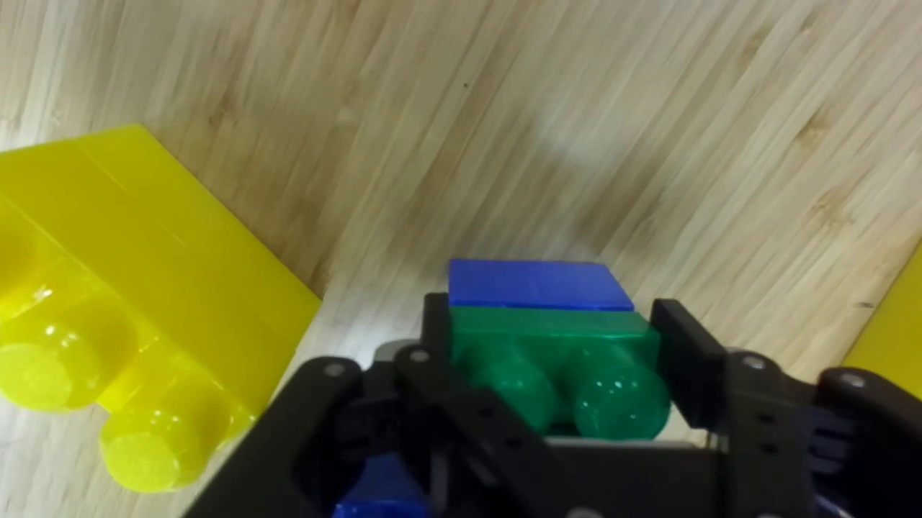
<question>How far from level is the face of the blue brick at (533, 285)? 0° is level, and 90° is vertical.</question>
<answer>85 degrees</answer>
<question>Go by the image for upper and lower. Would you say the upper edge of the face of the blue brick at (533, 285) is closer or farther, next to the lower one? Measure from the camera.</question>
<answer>Farther</answer>
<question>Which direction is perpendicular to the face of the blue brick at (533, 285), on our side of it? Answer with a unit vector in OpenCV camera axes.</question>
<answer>x=0.05, y=-0.95, z=-0.30</answer>
